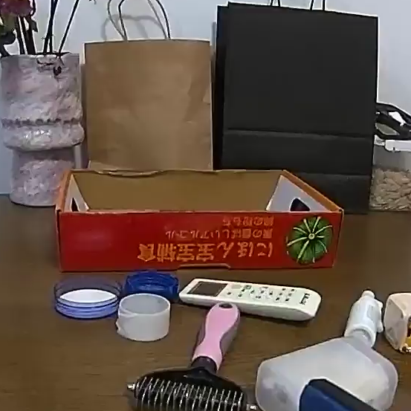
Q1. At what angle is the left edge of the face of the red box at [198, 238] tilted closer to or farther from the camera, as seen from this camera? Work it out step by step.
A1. Normal (right, down, forward): [0.19, 0.33, -0.93]
Result: 11° closer to the camera

